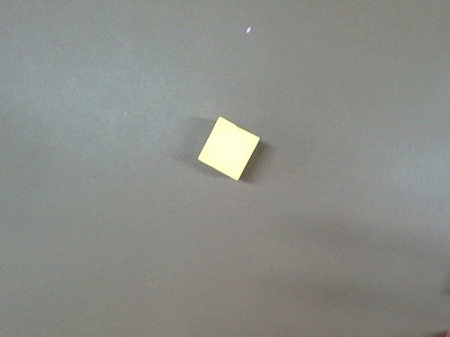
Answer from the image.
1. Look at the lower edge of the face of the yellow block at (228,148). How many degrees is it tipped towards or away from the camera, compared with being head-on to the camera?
towards by 3 deg
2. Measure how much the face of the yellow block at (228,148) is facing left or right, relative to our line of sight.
left by 1 deg
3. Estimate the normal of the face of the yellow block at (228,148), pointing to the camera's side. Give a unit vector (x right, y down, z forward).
x=-0.03, y=-0.01, z=-1.00
